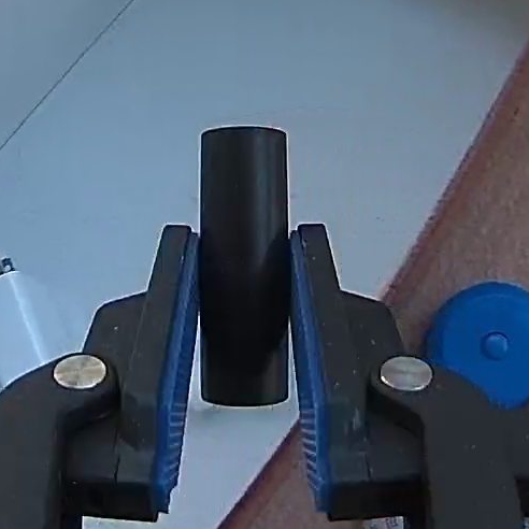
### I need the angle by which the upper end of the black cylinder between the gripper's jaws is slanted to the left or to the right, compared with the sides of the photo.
2° left

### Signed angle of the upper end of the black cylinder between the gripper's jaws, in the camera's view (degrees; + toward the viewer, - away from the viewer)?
5

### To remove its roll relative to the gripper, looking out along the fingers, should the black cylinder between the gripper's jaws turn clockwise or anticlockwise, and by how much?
Turn it 2° clockwise

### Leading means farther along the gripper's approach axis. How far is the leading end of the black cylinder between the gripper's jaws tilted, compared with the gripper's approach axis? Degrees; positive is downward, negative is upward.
-64

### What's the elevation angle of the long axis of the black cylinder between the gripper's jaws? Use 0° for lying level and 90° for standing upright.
21°

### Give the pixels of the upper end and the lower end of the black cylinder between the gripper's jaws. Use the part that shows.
column 239, row 126 and column 247, row 406

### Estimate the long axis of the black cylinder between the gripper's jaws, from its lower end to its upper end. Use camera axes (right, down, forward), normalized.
[-0.03, -1.00, -0.08]

